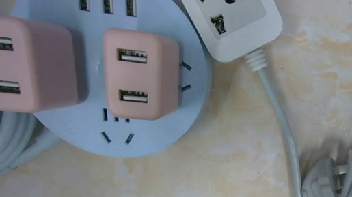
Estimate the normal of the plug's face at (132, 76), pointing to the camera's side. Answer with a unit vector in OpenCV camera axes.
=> x=-0.19, y=0.12, z=-0.98
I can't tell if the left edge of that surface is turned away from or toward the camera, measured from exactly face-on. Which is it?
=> away from the camera
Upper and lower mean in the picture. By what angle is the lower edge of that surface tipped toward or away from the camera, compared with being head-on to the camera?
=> 4 degrees away from the camera
